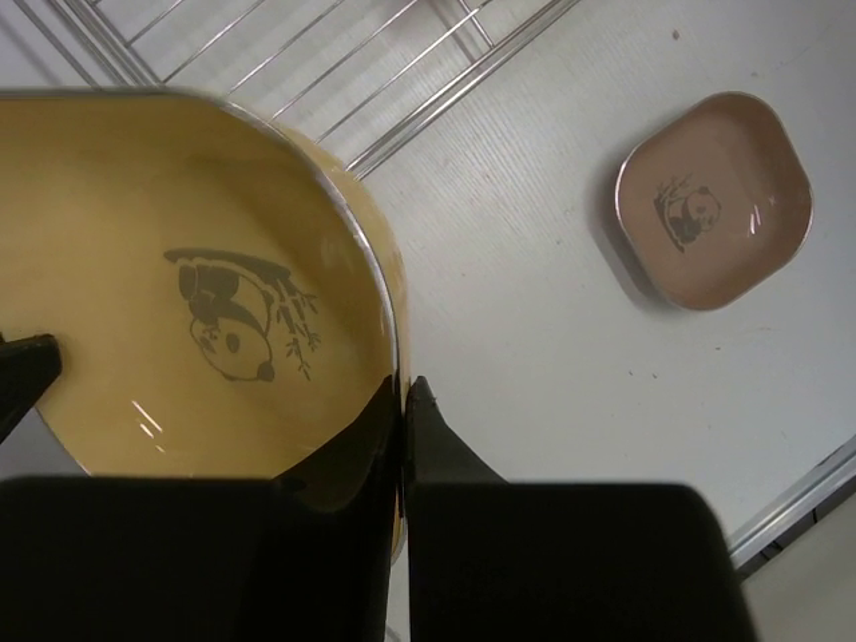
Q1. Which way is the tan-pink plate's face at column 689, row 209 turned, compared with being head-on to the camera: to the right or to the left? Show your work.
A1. Normal (right, down, forward): (0.13, 0.15, -0.98)
Result: To the right

